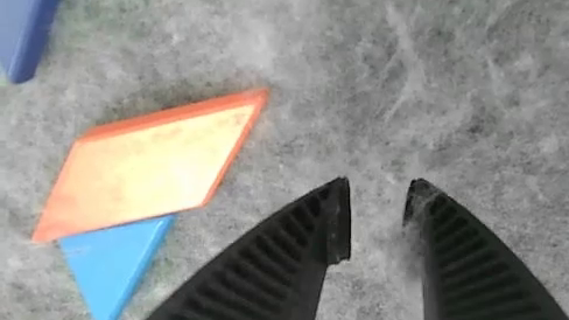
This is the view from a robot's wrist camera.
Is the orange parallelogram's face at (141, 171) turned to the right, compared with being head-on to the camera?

no

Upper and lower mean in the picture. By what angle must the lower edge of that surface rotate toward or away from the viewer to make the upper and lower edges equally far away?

turn it 27° toward the viewer

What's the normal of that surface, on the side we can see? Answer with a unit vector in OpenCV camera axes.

x=-0.20, y=0.41, z=-0.89

